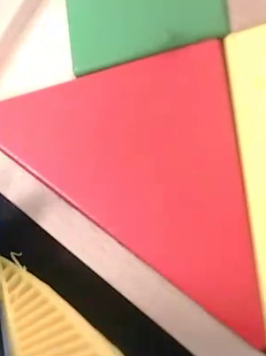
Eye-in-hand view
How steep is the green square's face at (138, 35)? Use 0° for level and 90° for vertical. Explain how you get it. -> Normal (right, down, forward): x=-0.13, y=-0.12, z=-0.98
Up: x=-0.17, y=-0.11, z=-0.98
Result: 3°
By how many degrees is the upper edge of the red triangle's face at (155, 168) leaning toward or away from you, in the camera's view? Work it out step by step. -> Normal (right, down, forward): x=-0.15, y=-0.12, z=-0.98
Result: away from me by 8°
